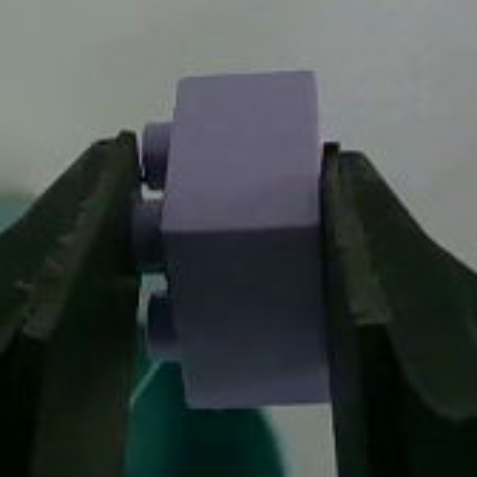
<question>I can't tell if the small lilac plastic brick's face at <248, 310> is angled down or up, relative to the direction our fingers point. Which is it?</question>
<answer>up</answer>
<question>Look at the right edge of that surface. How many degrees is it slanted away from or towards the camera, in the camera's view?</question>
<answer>towards the camera by 1°</answer>
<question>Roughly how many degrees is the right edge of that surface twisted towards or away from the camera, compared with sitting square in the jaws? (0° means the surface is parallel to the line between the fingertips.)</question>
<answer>0°</answer>
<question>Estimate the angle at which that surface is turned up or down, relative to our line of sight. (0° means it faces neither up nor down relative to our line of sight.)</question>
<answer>down by 45°</answer>
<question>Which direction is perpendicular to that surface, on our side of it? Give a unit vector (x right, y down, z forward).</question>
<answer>[-0.03, 0.66, -0.75]</answer>
